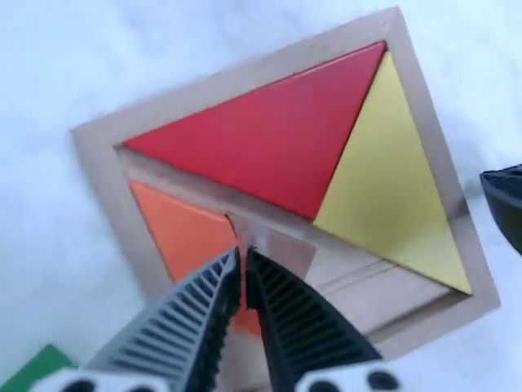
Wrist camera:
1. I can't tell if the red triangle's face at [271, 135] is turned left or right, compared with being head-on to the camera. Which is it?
Right
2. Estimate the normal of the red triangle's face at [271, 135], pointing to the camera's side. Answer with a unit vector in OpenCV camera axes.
(0.12, 0.04, -0.99)
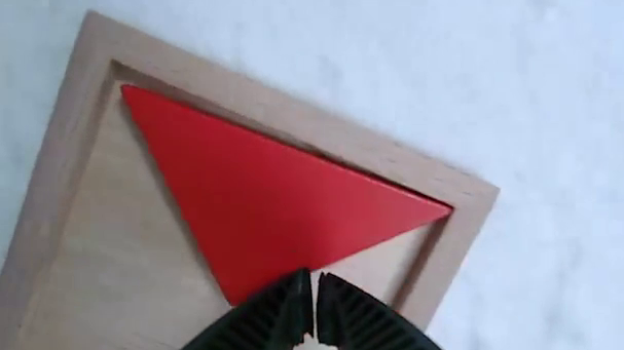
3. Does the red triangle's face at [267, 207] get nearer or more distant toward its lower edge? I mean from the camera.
More distant
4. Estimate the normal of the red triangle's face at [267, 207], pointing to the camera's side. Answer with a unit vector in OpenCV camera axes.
(-0.07, 0.12, -0.99)
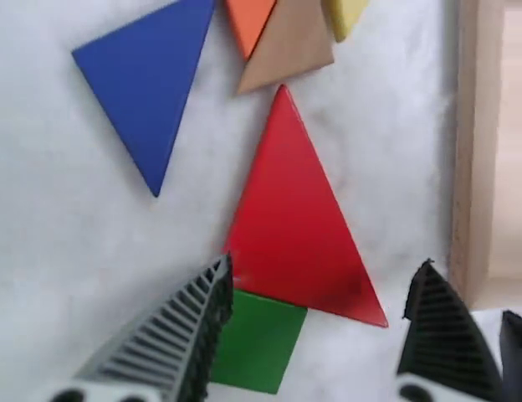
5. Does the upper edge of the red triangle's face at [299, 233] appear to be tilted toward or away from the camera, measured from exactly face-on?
Toward the camera
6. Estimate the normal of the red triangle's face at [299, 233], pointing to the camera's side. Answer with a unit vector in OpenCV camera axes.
(0.21, 0.19, -0.96)
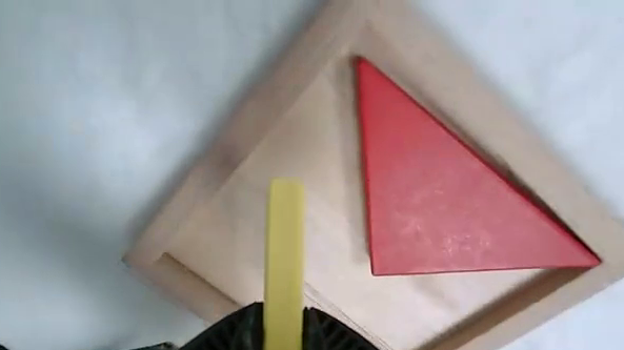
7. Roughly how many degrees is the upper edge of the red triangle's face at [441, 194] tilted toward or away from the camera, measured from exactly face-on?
Toward the camera by 24 degrees
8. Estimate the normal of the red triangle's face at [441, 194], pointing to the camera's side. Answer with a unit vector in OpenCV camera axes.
(-0.09, 0.36, -0.93)
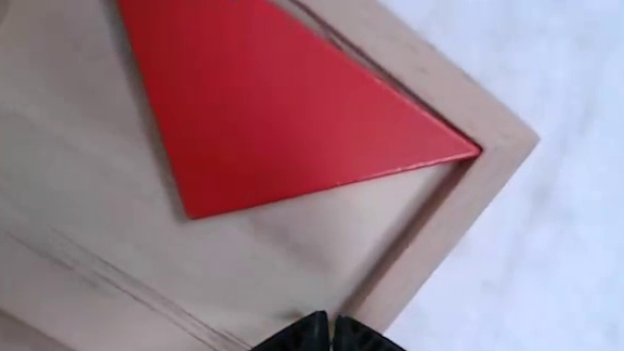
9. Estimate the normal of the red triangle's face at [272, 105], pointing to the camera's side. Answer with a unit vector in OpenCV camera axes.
(-0.04, 0.19, -0.98)
